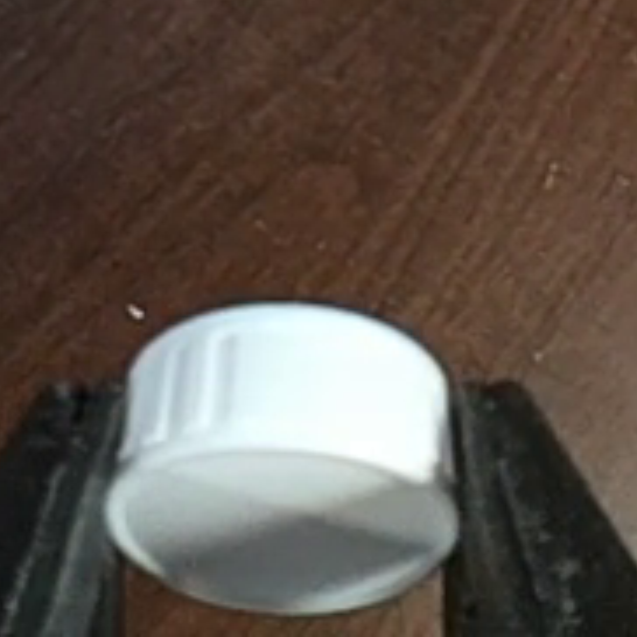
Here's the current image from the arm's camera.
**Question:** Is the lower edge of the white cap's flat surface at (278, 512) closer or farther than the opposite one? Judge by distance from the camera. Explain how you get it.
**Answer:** Normal (right, down, forward): x=-0.04, y=0.75, z=-0.66
Result: farther

